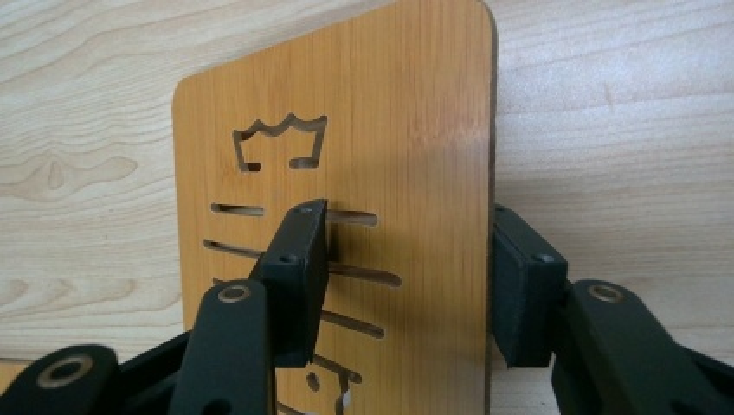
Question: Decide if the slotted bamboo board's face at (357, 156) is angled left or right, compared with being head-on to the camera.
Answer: Left.

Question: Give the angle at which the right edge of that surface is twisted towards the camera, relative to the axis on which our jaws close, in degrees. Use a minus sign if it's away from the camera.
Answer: 34

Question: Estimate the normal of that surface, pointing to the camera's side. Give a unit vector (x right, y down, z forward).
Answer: x=-0.56, y=0.07, z=-0.83

